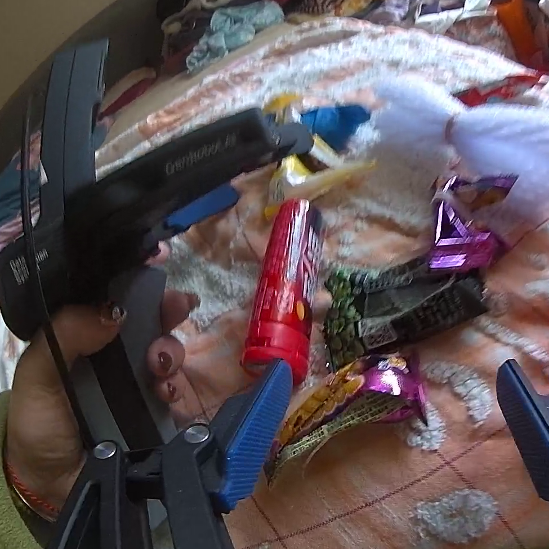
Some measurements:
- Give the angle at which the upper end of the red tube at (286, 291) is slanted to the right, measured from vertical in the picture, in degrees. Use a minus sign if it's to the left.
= 10
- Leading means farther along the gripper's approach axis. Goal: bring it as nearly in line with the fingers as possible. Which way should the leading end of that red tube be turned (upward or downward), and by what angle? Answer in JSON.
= {"turn": "down", "degrees": 40}
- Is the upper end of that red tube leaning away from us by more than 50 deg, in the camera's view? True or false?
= False.
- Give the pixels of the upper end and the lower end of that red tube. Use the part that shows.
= (305, 200) and (272, 382)
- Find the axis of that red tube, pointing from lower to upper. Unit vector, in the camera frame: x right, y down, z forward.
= (0.18, -0.81, 0.55)
